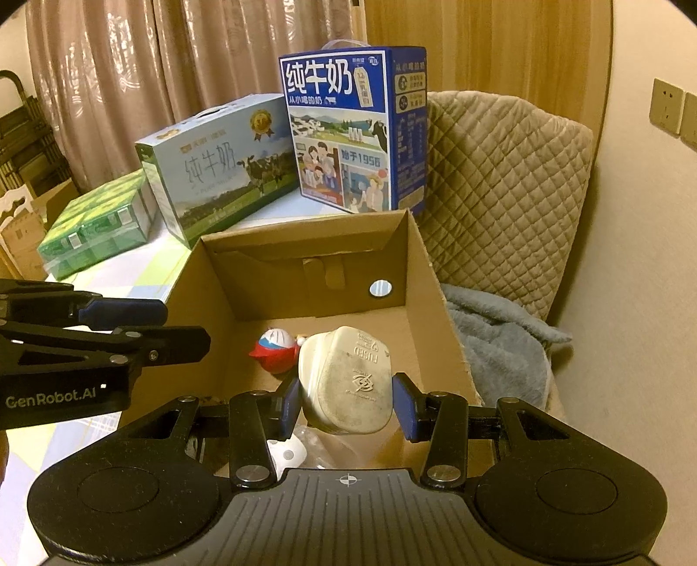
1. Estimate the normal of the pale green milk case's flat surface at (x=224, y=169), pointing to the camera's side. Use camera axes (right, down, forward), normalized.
[0.75, 0.40, -0.54]
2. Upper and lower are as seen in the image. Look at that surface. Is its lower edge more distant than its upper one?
yes
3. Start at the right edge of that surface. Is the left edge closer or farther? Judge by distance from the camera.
closer
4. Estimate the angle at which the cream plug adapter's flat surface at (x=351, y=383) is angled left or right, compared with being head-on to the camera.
right by 36°
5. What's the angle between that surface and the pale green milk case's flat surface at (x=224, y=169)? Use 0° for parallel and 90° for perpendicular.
51°
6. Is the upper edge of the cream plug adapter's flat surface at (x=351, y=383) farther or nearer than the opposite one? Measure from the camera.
farther
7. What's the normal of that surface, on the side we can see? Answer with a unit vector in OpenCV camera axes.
[0.57, -0.42, -0.70]
